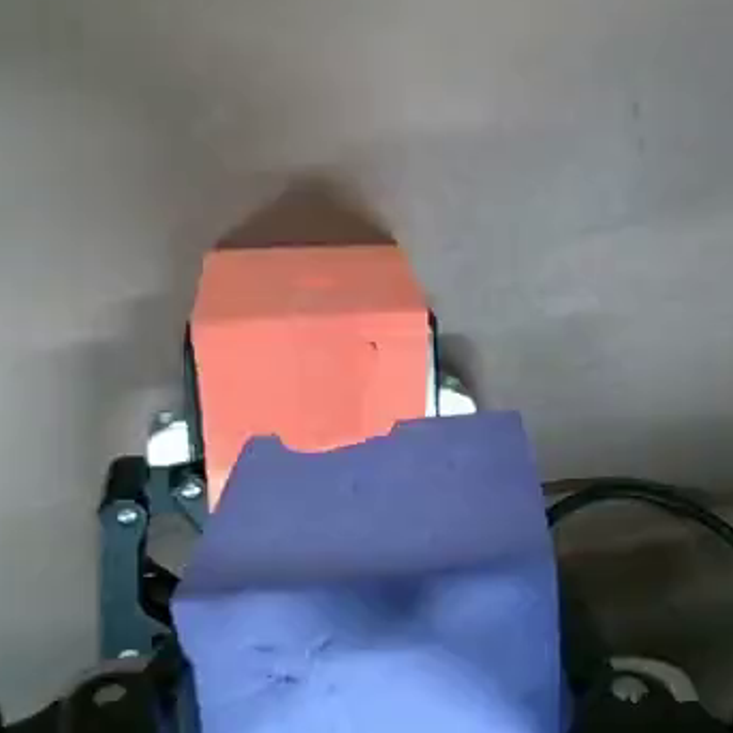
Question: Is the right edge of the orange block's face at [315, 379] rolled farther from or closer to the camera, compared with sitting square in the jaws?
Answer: farther

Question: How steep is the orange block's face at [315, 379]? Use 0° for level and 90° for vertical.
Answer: 9°

